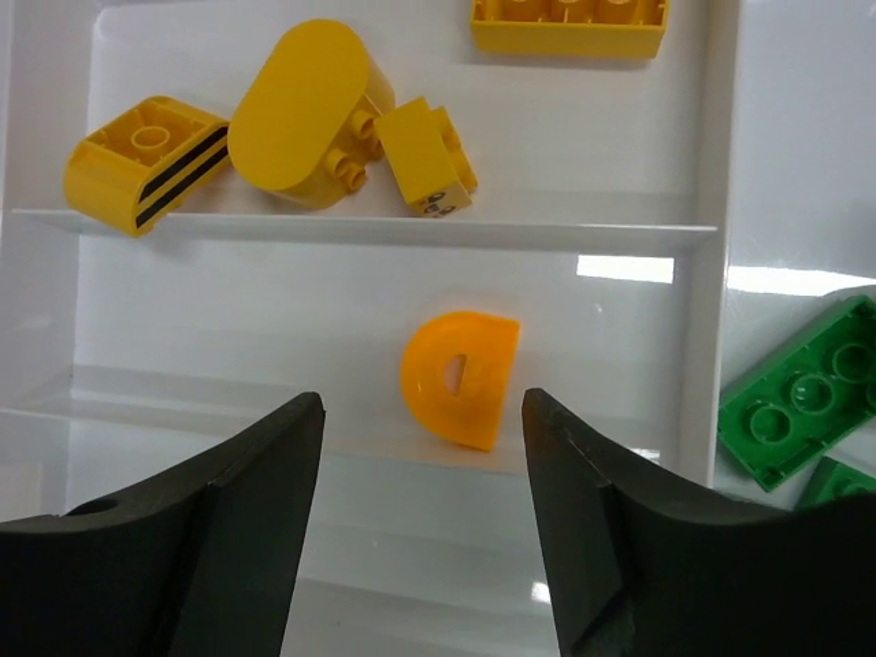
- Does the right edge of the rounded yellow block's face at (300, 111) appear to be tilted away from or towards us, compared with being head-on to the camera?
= Towards
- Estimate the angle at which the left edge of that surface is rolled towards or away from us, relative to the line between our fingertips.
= 11 degrees away
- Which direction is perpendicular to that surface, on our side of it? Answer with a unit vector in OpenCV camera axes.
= [-0.21, -0.01, -0.98]
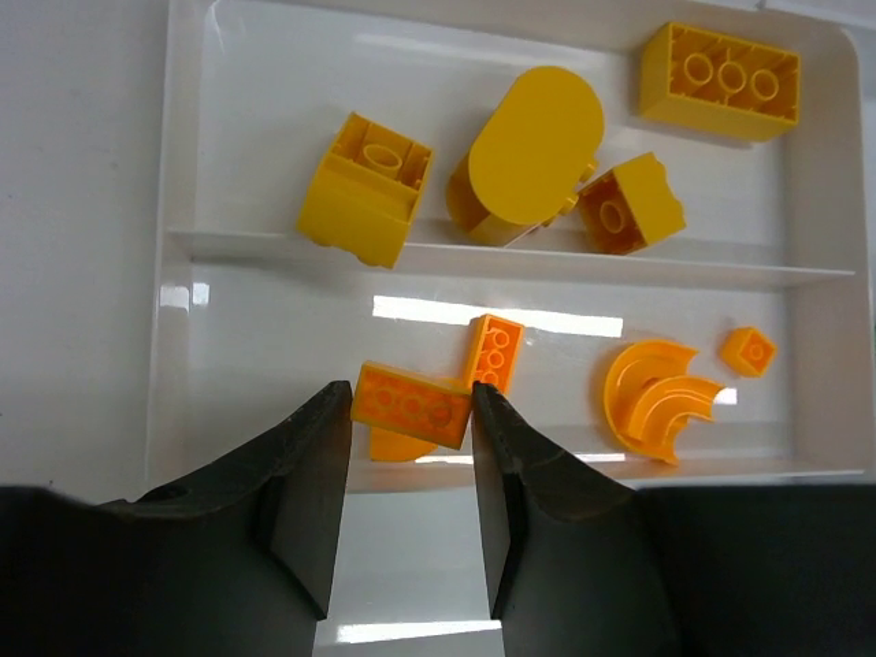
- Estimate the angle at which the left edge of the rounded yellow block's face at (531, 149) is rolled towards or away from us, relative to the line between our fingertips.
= 13 degrees towards
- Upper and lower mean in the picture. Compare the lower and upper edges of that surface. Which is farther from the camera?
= Upper
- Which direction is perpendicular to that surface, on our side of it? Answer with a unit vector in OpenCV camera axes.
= [0.21, -0.08, -0.97]
